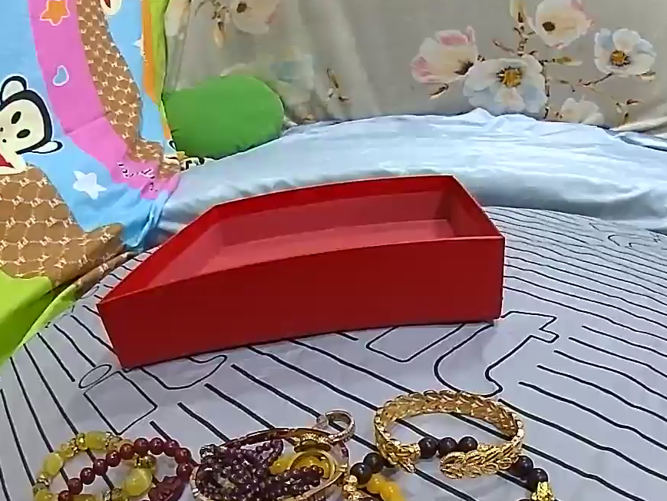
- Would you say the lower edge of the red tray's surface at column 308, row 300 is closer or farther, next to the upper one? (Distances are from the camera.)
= Farther.
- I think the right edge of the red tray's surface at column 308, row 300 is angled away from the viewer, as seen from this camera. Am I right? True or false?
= False.
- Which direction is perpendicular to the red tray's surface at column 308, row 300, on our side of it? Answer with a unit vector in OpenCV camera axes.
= (-0.11, 0.34, -0.93)
